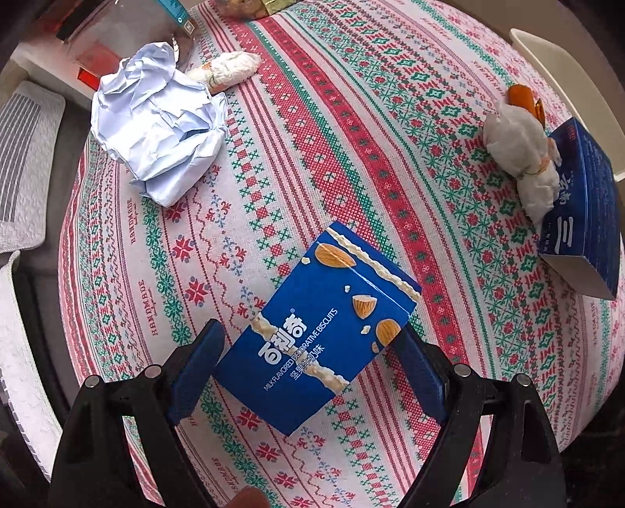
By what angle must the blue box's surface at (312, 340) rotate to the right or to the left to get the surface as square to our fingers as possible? turn it to the right by 11 degrees
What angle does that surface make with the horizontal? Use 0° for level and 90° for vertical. 1 degree
